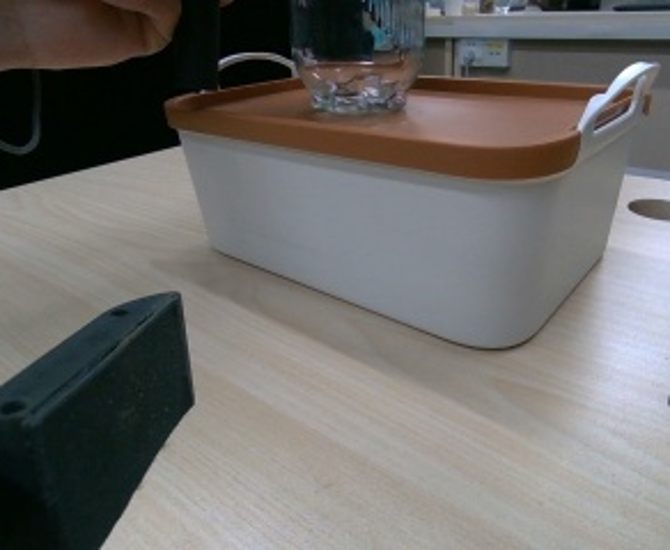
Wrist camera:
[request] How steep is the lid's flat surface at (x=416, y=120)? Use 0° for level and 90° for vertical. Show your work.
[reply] Normal (right, down, forward): [-0.06, -0.89, -0.45]
Up: [-0.09, -0.88, -0.47]
Result: 2 degrees
